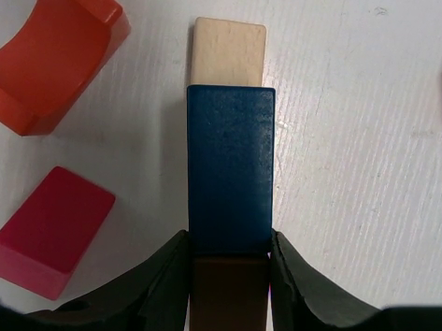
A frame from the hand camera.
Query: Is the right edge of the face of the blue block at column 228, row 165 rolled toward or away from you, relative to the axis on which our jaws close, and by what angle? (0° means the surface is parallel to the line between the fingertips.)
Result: away by 7°
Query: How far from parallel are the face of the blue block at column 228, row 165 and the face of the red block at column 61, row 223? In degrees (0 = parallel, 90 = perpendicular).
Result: 48°
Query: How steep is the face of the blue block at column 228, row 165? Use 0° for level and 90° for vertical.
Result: 4°
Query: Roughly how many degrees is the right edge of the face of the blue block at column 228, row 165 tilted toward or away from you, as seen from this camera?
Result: away by 4°
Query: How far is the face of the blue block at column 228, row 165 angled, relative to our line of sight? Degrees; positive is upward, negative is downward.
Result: -7
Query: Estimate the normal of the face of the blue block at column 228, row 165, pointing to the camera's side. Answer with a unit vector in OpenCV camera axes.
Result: x=0.06, y=0.13, z=-0.99
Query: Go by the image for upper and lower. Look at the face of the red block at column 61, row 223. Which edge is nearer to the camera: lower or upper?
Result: lower
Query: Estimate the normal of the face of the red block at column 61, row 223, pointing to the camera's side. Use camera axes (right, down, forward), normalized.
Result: x=0.44, y=-0.54, z=-0.72
